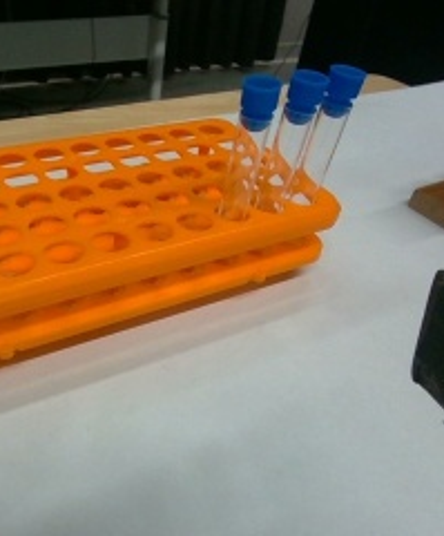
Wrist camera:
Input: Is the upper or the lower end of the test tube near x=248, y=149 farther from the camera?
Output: Lower
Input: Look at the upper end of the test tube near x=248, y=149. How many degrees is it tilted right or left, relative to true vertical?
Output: 1 degree left
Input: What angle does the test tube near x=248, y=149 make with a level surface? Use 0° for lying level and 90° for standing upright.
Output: 82 degrees
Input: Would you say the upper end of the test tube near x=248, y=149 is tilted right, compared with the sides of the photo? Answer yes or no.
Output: Yes
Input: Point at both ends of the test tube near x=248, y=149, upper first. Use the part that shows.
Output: x=264, y=74 and x=233, y=219
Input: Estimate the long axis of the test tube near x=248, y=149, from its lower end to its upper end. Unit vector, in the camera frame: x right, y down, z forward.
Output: (0.14, -0.68, -0.72)
